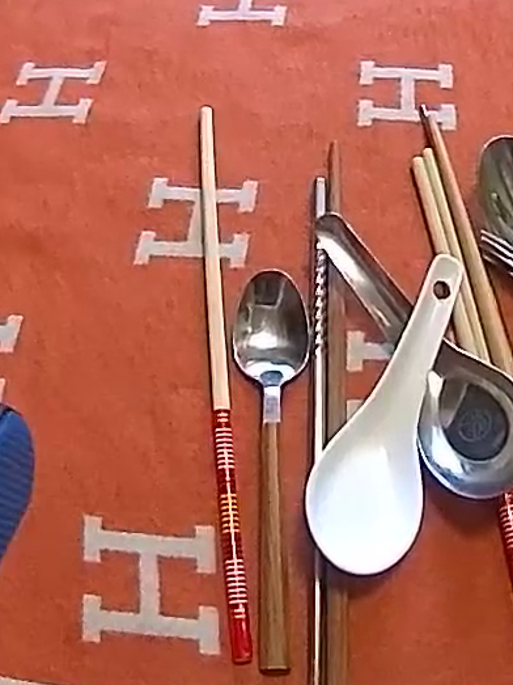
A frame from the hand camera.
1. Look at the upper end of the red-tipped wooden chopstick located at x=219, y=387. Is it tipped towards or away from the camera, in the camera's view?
away from the camera
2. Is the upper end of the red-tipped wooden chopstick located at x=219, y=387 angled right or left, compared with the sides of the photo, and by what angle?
4 degrees left
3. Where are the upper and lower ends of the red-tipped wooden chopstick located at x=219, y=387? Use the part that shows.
x=204, y=106 and x=242, y=664
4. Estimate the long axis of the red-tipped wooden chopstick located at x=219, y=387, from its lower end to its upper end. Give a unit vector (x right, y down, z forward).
(-0.08, -0.88, 0.47)
